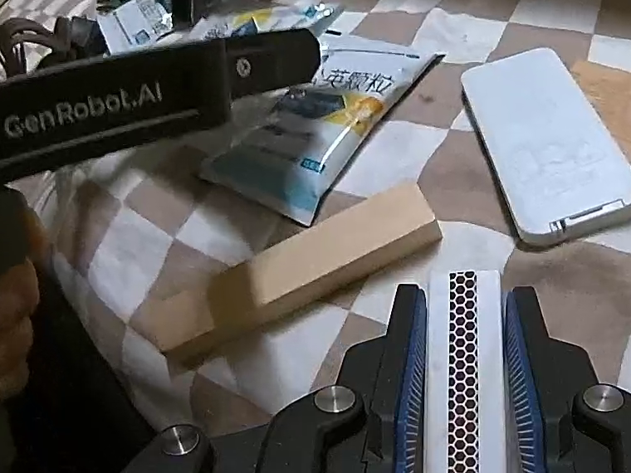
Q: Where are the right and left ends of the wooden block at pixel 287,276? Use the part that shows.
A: 428,202 and 149,348
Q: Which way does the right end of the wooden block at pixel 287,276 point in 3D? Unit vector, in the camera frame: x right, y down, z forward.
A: (0.87, -0.46, -0.16)
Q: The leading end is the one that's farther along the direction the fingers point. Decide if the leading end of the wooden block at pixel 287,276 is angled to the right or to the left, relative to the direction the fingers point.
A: right
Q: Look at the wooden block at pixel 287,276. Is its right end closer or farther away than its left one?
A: closer
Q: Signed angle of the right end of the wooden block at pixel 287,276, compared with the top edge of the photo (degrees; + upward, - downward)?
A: 28
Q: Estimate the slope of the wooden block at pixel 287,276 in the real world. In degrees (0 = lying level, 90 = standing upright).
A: 1°
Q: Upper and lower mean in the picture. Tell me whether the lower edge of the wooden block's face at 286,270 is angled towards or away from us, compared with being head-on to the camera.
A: towards
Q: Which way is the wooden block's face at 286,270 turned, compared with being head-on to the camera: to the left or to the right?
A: left
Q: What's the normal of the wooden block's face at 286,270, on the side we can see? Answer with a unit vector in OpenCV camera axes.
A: (-0.39, -0.48, -0.78)
